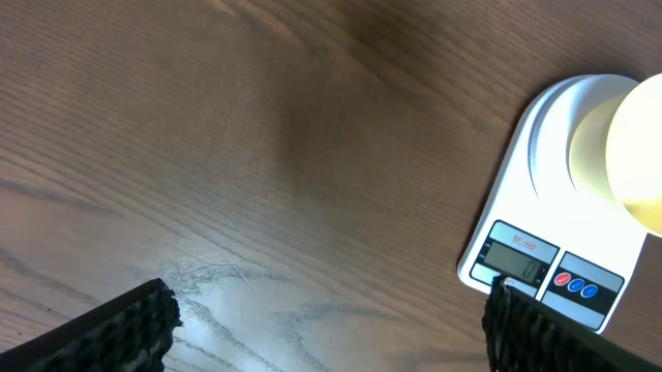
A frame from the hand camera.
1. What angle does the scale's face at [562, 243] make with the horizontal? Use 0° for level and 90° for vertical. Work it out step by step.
Normal (right, down, forward): (0.10, 0.09, -0.99)
Up: (0.14, -0.01, -0.99)
Result: 6°.
